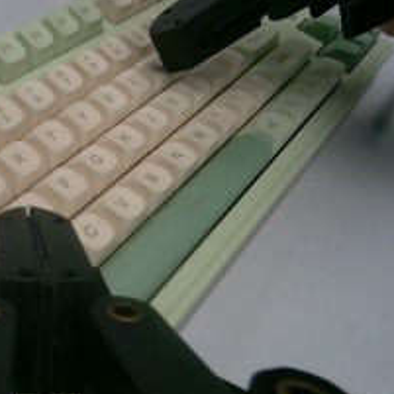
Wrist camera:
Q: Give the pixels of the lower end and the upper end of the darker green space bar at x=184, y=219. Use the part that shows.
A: x=116, y=294 and x=262, y=134
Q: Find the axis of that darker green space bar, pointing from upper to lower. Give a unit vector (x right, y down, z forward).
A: x=-0.42, y=0.51, z=-0.75
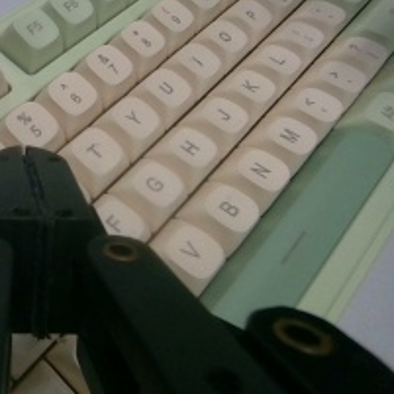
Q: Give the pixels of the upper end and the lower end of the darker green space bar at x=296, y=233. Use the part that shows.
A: x=379, y=135 and x=224, y=320
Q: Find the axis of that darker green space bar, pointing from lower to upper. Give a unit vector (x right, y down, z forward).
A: x=0.53, y=-0.58, z=0.62
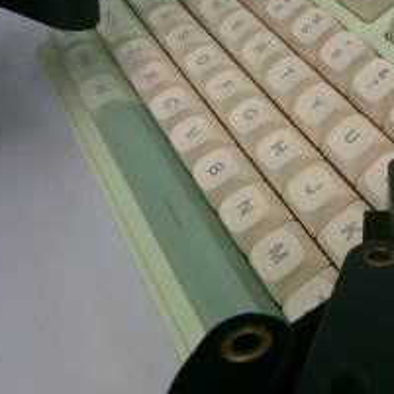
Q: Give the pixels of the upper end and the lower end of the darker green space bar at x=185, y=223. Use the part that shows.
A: x=119, y=103 and x=249, y=337
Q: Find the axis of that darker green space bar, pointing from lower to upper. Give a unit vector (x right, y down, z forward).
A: x=-0.38, y=-0.67, z=0.64
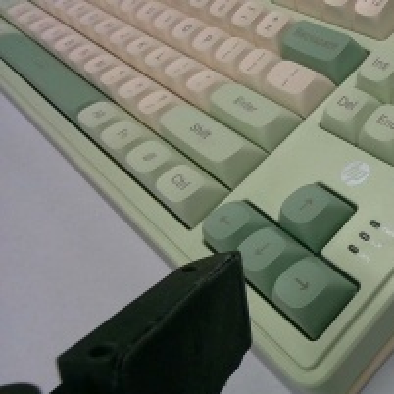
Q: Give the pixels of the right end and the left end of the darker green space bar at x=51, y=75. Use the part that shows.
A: x=89, y=113 and x=5, y=31
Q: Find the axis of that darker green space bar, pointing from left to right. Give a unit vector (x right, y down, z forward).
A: x=0.42, y=0.44, z=-0.79
